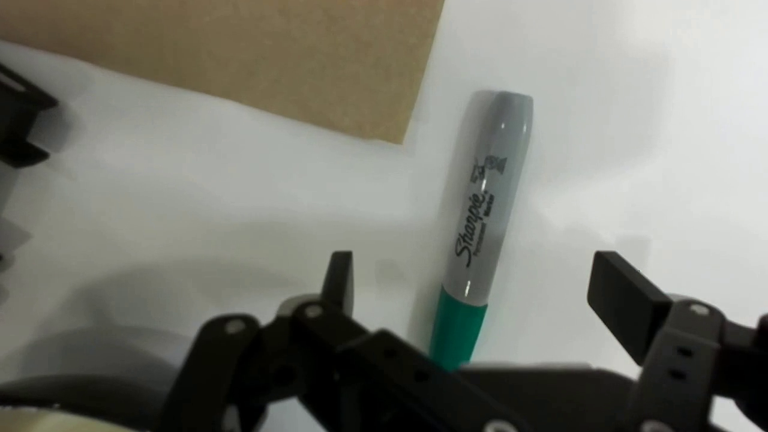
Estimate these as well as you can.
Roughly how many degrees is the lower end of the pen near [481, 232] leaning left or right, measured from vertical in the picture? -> 15 deg left.
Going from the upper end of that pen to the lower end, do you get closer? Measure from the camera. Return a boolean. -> False
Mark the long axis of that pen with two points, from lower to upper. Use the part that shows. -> [444, 368] and [518, 94]
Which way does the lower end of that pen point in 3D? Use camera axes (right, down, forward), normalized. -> (-0.20, 0.95, 0.23)
